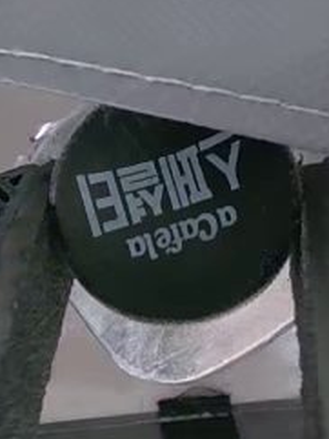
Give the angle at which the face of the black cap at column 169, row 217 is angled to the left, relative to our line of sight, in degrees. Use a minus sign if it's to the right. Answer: 5
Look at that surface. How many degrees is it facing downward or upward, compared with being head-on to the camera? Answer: 1° down
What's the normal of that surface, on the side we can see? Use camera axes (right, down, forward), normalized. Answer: x=-0.09, y=0.02, z=-1.00
